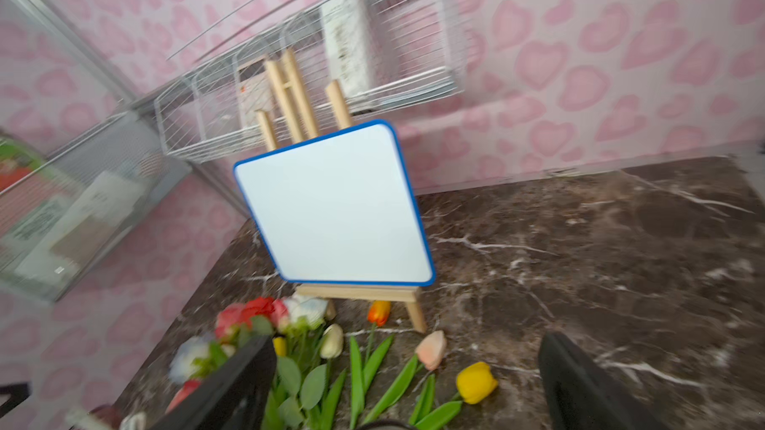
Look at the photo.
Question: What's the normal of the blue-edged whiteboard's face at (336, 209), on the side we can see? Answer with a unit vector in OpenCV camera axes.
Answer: [-0.33, 0.44, -0.84]

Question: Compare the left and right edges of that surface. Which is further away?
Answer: The left edge

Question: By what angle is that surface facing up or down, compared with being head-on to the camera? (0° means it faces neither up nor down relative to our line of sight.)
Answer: Down by 28 degrees

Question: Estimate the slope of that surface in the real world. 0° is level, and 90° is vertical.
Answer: 67 degrees

